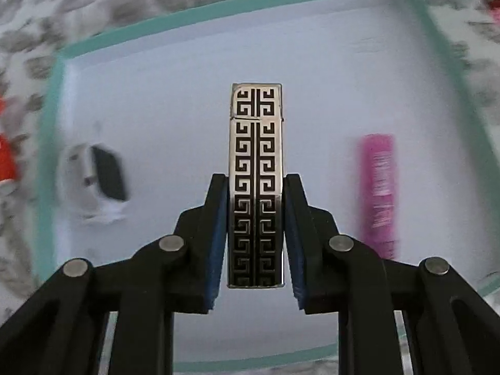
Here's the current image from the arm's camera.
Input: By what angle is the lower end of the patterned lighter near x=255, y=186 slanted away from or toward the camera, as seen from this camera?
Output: 7° toward
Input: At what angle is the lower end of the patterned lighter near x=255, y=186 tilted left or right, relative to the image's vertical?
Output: 1° right
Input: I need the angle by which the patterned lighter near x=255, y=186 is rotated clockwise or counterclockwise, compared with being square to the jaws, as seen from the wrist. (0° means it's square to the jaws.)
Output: 1° counterclockwise
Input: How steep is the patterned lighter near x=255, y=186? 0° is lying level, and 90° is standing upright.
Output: 5°
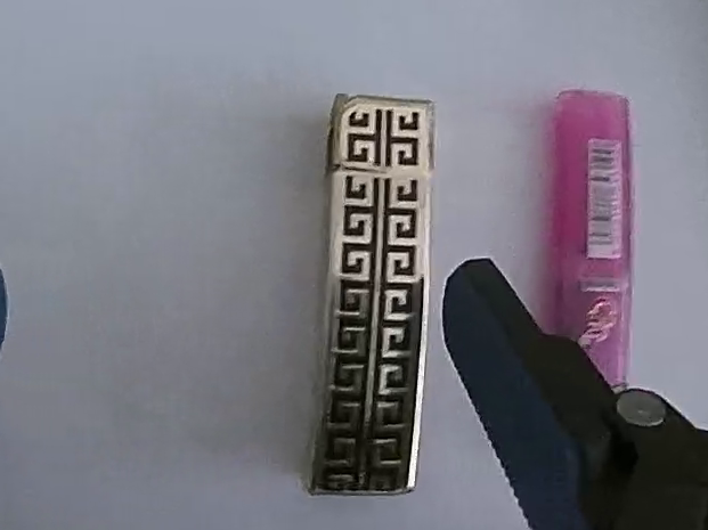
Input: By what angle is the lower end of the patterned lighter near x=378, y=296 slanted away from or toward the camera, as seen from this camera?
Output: 4° toward
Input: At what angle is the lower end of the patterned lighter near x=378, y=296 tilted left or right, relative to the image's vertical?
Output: 4° left
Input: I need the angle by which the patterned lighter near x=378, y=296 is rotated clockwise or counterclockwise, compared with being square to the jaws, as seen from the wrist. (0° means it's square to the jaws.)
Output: 7° clockwise
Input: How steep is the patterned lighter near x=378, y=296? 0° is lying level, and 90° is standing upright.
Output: 0°
